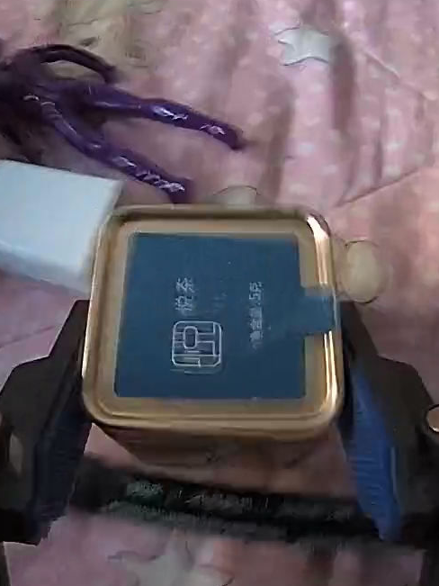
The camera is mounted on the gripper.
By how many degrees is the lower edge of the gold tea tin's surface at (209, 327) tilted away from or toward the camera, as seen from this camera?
Toward the camera by 21°
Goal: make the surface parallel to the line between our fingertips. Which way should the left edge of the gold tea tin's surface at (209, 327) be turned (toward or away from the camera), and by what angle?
Turn it toward the camera by 2°
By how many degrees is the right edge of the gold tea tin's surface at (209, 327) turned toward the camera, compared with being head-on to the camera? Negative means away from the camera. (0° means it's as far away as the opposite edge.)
3
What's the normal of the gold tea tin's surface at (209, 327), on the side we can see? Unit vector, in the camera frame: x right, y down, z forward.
x=-0.03, y=-0.42, z=-0.91
